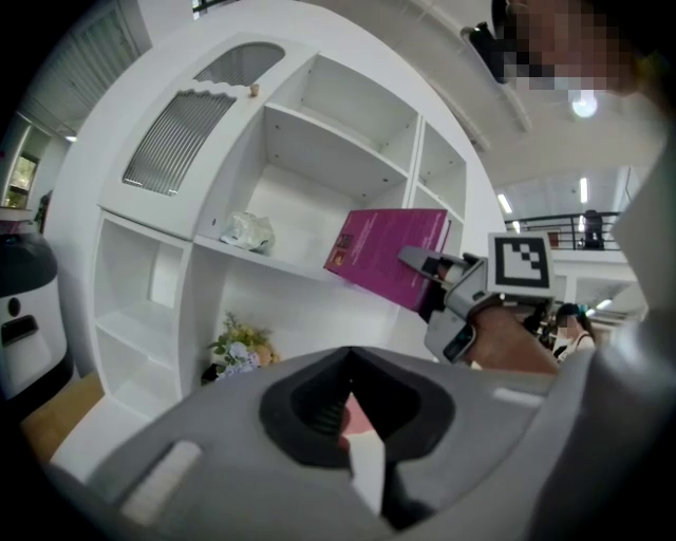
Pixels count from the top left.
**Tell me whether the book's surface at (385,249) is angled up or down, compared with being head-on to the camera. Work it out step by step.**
Normal (right, down, forward): (-0.73, -0.30, -0.61)
Result: Up.

